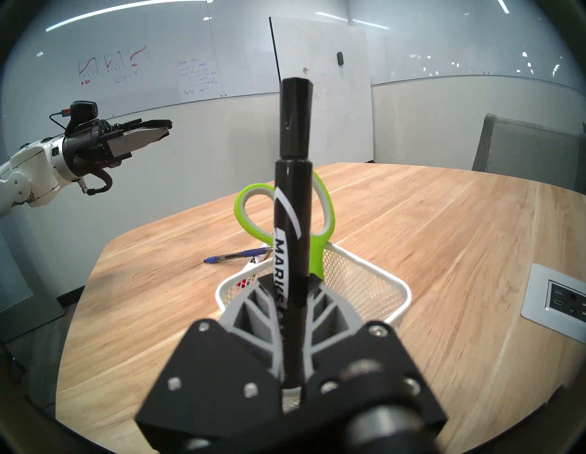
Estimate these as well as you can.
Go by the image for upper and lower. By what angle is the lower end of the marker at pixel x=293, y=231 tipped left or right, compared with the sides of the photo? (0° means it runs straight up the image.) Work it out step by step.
Ends: lower x=290, y=388; upper x=295, y=77
Result: 1 deg left.
